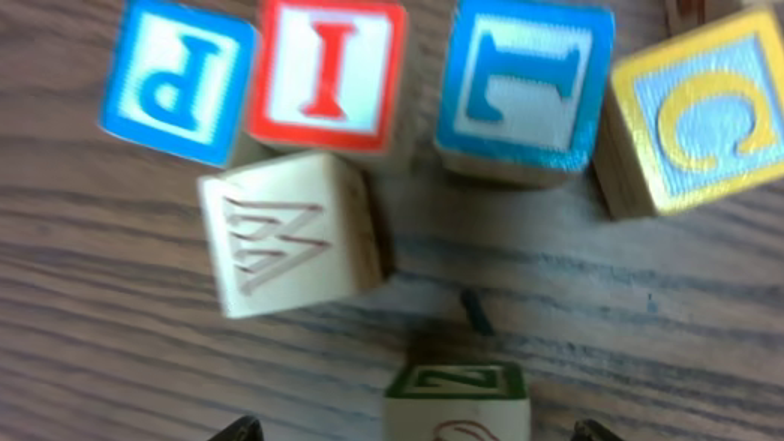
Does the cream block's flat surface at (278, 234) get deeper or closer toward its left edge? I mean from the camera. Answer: deeper
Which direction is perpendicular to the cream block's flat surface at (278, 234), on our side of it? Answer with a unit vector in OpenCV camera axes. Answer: [-0.17, -0.05, -0.98]
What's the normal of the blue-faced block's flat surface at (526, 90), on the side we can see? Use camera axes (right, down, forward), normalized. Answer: [-0.19, -0.05, -0.98]
